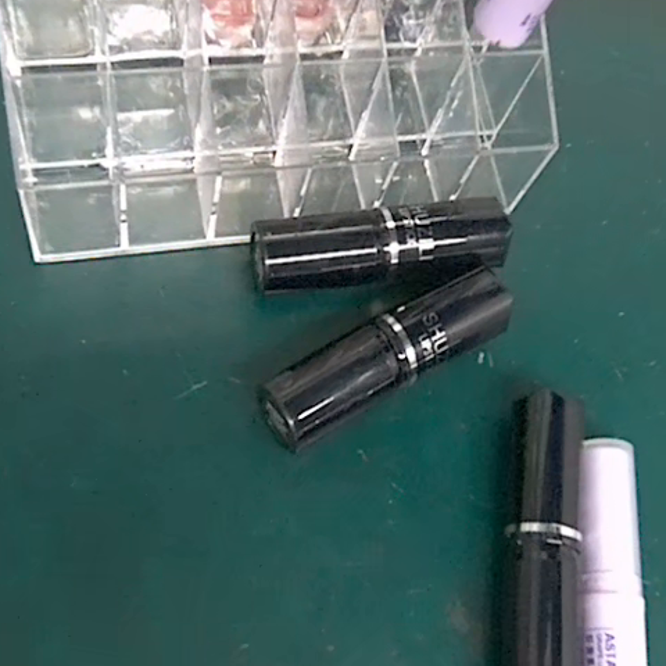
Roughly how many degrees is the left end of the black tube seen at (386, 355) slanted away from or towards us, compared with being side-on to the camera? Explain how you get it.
Ends: left (267, 423); right (505, 285)
Axis, right to left (right, down, forward): [-0.85, 0.45, -0.28]
Result: Towards by 19°
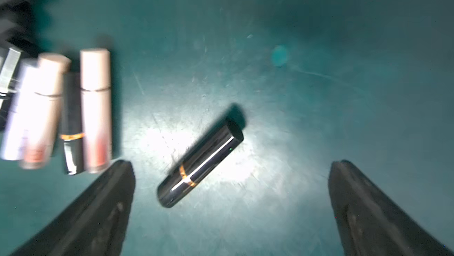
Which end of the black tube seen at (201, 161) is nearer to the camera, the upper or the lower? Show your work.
Ends: upper (237, 124); lower (160, 203)
Axis, lower to upper (right, down, forward): [0.69, -0.63, -0.36]
Result: Upper
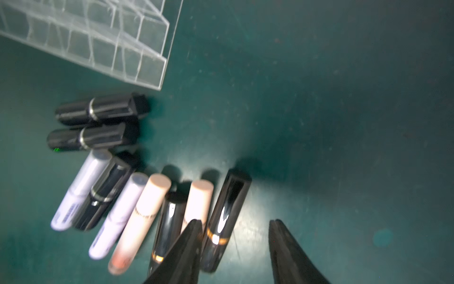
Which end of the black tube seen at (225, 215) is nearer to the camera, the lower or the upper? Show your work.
Ends: upper (241, 171); lower (204, 271)
Axis, lower to upper (right, down, forward): [0.35, -0.93, -0.14]
Result: Upper
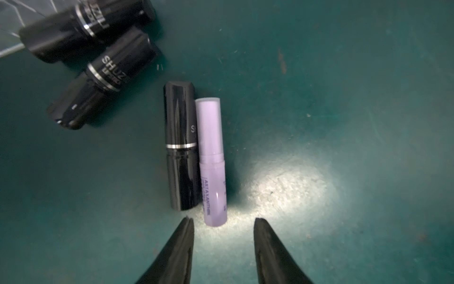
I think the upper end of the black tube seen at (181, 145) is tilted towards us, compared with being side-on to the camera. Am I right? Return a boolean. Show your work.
Ends: upper (178, 81); lower (185, 209)
Axis, lower to upper (right, down, forward): [-0.02, -0.99, -0.16]
Result: True
